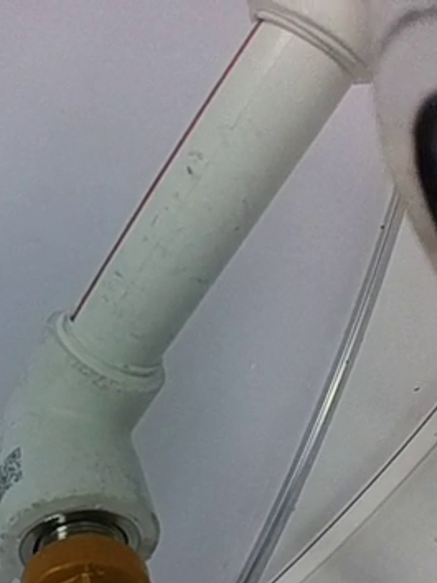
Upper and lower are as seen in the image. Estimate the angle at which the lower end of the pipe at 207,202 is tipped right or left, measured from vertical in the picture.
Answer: Left by 34°
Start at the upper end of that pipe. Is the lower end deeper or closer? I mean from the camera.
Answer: Deeper
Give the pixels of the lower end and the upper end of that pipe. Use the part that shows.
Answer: 102,359 and 314,45
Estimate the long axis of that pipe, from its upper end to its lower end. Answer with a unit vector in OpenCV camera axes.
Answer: (-0.57, 0.78, 0.26)
